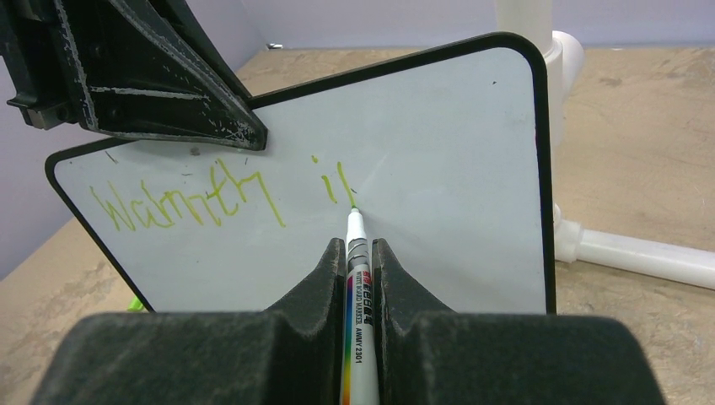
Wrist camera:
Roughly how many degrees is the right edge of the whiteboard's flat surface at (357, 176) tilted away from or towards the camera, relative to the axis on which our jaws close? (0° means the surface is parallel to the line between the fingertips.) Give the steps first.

Normal (right, down, forward): x=-0.18, y=0.51, z=-0.84
Line between the fingertips: x=1.00, y=0.00, z=-0.02
Result: towards the camera by 10°

